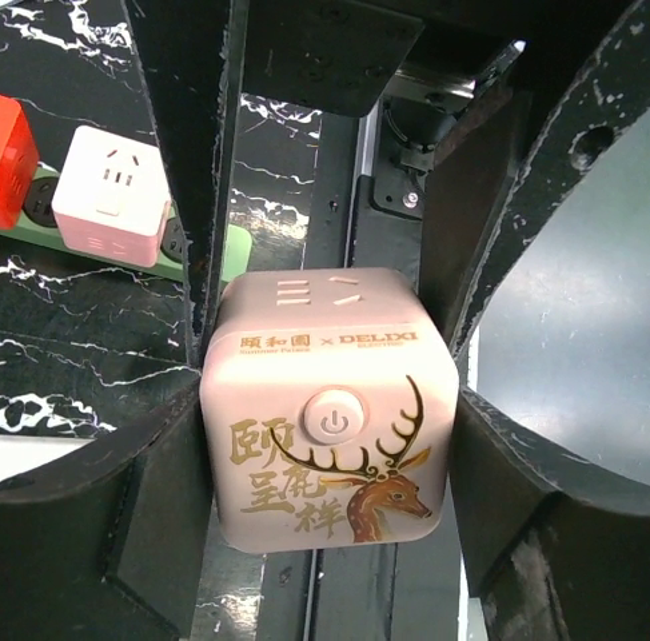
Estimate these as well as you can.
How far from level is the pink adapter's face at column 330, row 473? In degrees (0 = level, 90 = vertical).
41°

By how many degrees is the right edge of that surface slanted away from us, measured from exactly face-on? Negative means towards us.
6

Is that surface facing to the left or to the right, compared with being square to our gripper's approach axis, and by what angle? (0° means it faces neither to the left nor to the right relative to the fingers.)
right by 6°

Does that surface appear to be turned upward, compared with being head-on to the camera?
no

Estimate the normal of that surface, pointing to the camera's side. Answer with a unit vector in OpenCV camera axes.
[0.07, 0.42, -0.90]

